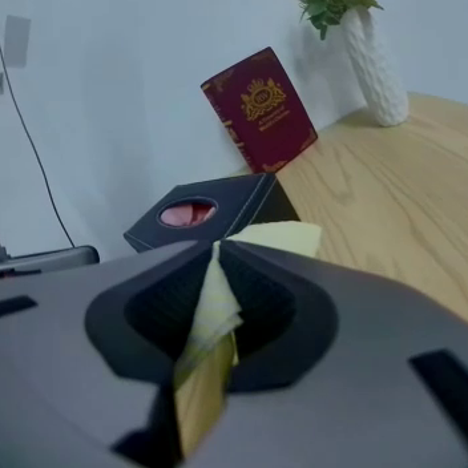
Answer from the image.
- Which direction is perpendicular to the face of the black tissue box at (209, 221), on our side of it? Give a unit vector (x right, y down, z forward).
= [-0.49, -0.64, -0.59]
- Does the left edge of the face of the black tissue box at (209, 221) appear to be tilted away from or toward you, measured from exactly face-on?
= Away from me
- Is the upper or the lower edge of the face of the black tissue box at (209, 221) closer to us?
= The lower edge
